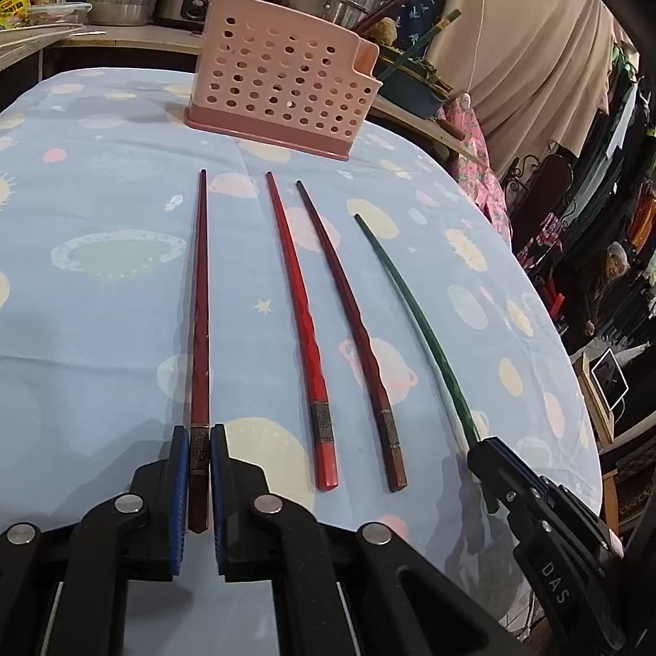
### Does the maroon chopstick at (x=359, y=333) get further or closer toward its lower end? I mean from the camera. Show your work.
Ends: lower (x=399, y=491); upper (x=297, y=181)
Axis, upper to lower (right, down, forward): [0.24, 0.81, -0.53]
Result: Closer.

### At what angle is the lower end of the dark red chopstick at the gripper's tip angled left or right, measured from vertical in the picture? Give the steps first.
Ends: lower (x=197, y=532); upper (x=202, y=169)
Result: Left by 1°.

